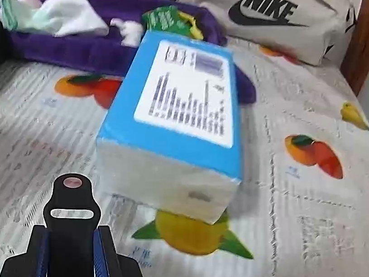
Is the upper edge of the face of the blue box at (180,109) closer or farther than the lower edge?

Farther.

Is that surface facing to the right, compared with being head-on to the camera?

Yes.

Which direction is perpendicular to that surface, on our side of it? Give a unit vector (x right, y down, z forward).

(0.24, -0.68, -0.70)

